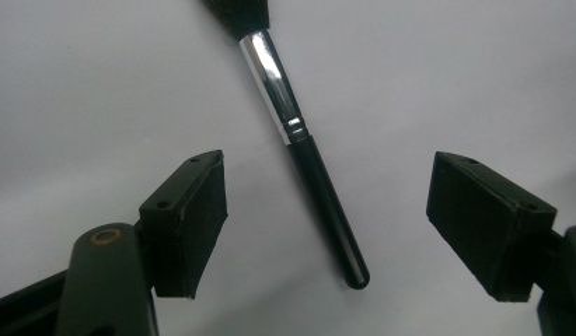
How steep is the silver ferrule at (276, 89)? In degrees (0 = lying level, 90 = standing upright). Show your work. Ends: lower (297, 141); upper (253, 32)
Axis, upper to lower (right, down, forward): (0.38, 0.92, 0.12)
Up: (0.23, 0.04, -0.97)
Result: 1 degree
